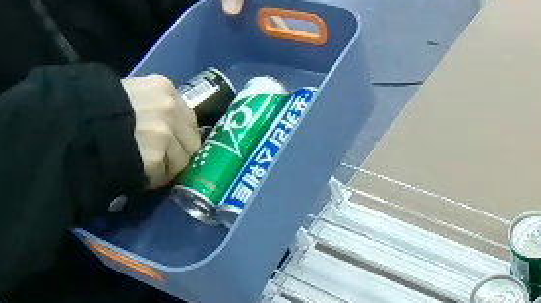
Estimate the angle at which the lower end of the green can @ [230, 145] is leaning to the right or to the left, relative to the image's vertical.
34° left.
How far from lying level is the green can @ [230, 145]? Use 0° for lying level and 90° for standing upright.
2°.
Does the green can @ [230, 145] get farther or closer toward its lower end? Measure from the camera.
Closer.
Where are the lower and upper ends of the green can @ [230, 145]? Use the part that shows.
[186, 213] and [276, 79]
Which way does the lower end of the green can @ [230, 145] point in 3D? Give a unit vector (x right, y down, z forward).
[-0.49, 0.76, -0.43]
